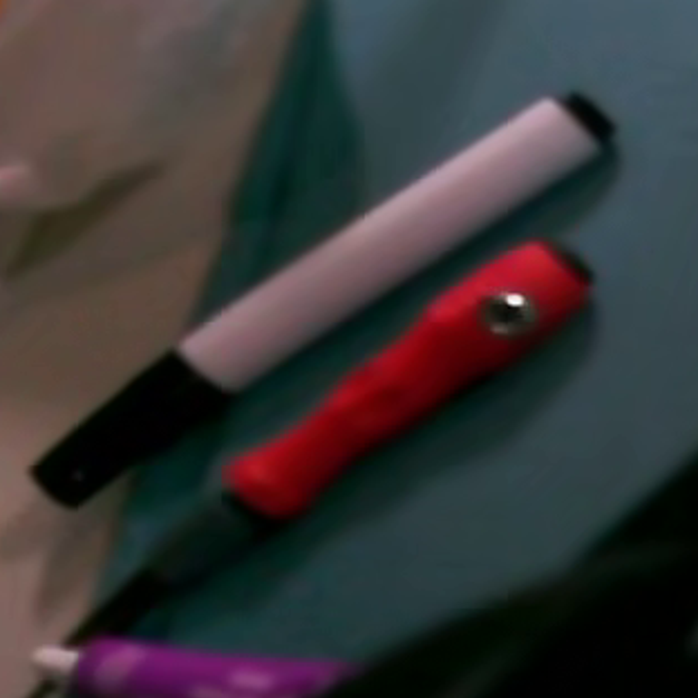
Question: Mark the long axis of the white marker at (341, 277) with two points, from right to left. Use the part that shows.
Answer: (594, 103) and (41, 490)

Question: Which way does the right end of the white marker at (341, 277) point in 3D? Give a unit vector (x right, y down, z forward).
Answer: [0.72, -0.67, -0.18]

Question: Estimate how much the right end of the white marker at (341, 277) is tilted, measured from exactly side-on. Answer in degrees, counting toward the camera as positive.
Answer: 9

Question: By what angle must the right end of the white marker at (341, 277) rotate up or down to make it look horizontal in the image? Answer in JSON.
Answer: {"turn": "down", "degrees": 35}

